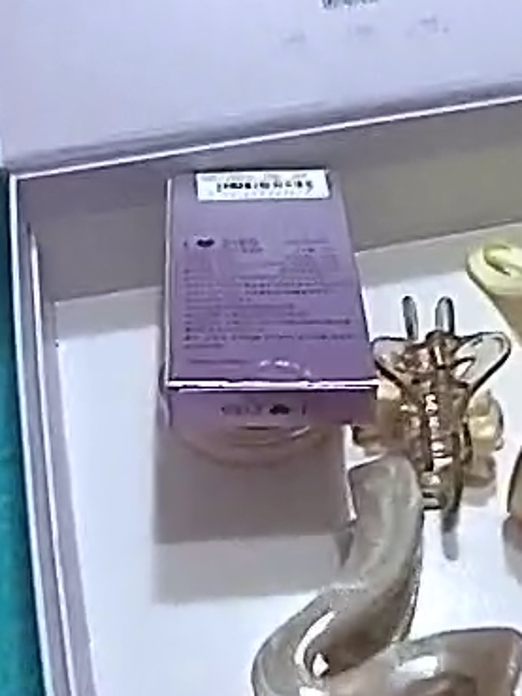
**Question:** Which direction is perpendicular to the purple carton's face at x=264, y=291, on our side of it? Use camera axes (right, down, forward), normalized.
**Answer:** (0.05, -0.72, -0.69)

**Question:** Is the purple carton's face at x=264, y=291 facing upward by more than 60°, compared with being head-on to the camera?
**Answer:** No.

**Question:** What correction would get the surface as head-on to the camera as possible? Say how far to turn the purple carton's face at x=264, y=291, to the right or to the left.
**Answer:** Turn it 4° left.

